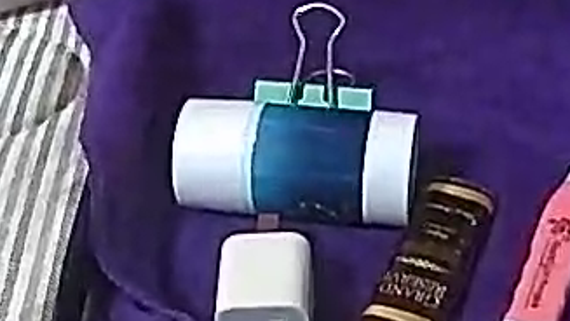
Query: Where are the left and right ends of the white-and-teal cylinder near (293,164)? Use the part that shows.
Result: (172,153) and (415,175)
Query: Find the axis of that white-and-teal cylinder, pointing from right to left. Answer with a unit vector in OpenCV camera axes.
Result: x=-0.98, y=-0.09, z=0.17
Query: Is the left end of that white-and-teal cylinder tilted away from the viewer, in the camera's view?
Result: yes
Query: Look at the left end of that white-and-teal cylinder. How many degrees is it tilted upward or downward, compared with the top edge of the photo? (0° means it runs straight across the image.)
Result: upward by 5 deg
